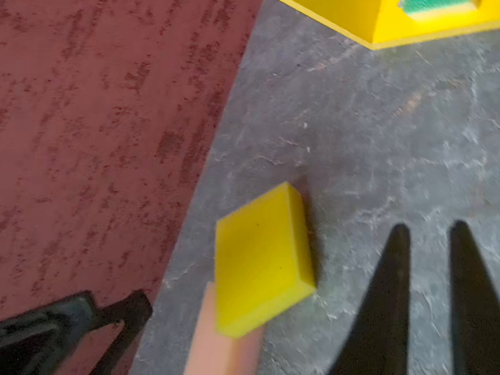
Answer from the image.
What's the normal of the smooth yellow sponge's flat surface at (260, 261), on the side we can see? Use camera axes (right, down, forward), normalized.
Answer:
x=-0.62, y=-0.39, z=-0.68
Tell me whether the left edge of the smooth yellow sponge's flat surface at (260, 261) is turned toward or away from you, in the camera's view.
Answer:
away
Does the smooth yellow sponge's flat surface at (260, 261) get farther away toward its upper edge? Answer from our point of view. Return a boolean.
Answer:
true
